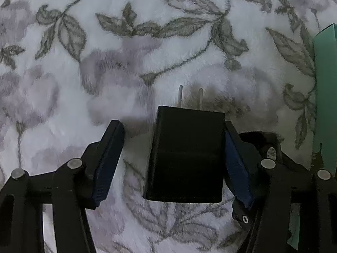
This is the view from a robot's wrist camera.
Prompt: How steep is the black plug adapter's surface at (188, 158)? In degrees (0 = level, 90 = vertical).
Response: 5°.

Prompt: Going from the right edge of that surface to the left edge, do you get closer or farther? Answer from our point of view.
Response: Closer.

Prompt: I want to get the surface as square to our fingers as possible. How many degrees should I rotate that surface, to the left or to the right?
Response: Turn it 8° left.

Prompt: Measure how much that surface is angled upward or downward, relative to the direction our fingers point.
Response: 37° up.

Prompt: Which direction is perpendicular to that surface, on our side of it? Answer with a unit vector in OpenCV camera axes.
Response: [0.13, -0.11, -0.99]

